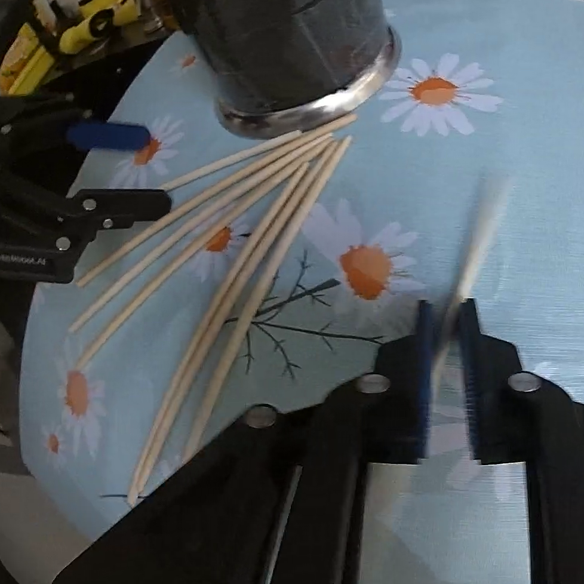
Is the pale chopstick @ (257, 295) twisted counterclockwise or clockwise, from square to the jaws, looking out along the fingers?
CW.
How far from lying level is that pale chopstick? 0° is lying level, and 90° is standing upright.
0°.
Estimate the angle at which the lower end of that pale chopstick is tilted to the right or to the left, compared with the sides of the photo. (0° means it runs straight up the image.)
27° left.
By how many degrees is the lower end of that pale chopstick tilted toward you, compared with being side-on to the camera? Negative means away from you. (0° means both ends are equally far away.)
2
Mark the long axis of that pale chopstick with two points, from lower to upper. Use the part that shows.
(187, 461) and (349, 136)
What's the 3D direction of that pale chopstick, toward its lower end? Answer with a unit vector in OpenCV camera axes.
(-0.46, 0.88, -0.08)
